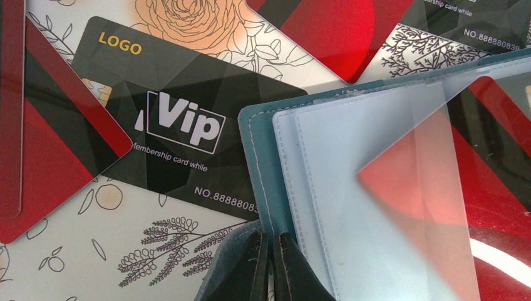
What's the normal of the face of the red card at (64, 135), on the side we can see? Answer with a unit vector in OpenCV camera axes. (0.11, -0.04, -0.99)
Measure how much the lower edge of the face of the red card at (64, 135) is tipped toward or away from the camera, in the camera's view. toward by 6 degrees
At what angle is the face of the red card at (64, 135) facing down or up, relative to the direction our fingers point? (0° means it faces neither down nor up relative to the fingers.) up by 27 degrees
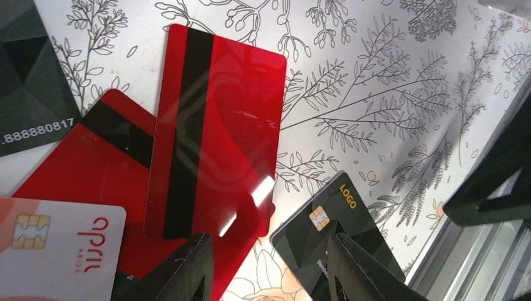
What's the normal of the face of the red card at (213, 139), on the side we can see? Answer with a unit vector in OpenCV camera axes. (0.41, 0.01, -0.91)
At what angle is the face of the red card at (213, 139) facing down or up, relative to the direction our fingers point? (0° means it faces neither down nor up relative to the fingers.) up by 24 degrees
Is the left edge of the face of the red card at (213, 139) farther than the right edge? no
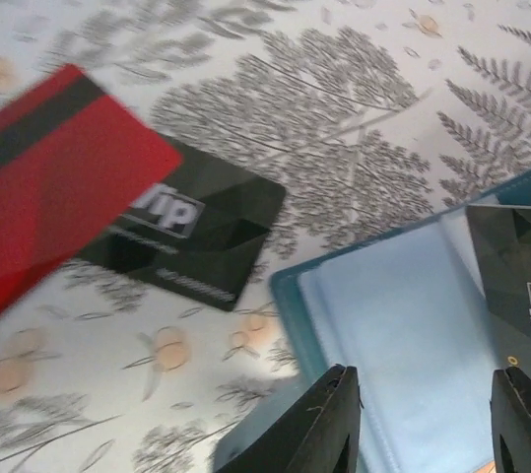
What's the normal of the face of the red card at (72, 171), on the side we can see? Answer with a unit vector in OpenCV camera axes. (-0.05, -0.17, -0.98)
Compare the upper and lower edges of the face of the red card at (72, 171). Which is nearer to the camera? lower
